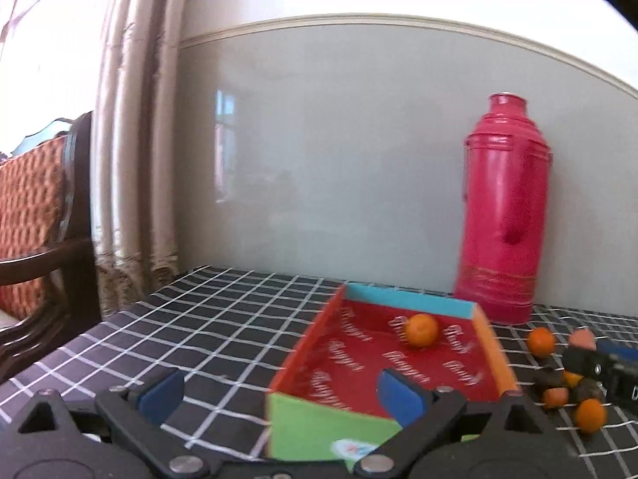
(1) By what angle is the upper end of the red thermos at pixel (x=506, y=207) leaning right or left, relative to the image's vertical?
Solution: 5° right
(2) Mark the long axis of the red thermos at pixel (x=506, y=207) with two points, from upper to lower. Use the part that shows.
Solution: (x=507, y=92) and (x=487, y=320)
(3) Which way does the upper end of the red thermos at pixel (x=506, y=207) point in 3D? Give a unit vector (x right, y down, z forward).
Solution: x=0.04, y=-0.98, z=-0.17
